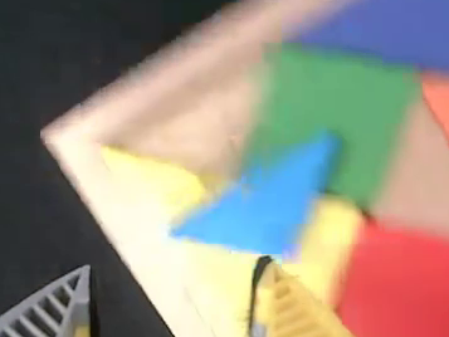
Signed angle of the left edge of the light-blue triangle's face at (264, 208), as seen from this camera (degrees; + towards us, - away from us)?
-3

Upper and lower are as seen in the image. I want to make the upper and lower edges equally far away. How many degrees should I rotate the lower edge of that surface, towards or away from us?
Turn it 5 deg away from us.

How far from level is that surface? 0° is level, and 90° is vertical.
17 deg.

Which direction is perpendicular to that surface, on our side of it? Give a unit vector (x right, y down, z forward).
x=-0.12, y=-0.15, z=-0.98

